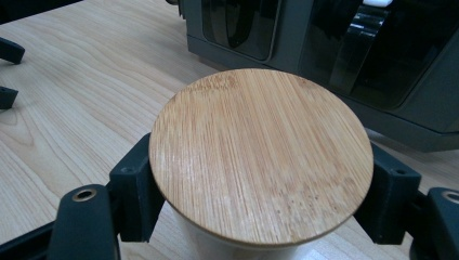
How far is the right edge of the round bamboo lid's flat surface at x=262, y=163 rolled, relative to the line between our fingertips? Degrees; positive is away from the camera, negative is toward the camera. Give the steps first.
Normal (right, down, forward): x=-0.02, y=-0.64, z=-0.77
Line between the fingertips: x=1.00, y=0.01, z=0.01
Result: -2
